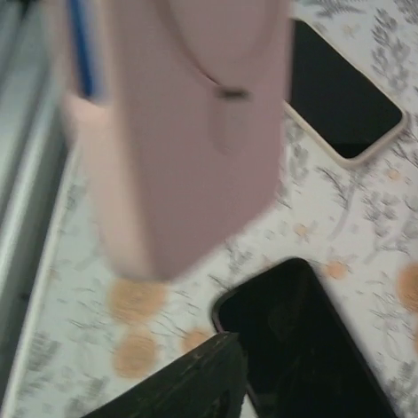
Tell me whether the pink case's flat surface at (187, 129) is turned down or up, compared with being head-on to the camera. down
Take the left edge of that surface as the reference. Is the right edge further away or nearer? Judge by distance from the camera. further away
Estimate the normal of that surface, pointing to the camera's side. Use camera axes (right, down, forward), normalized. (0.79, 0.19, -0.59)
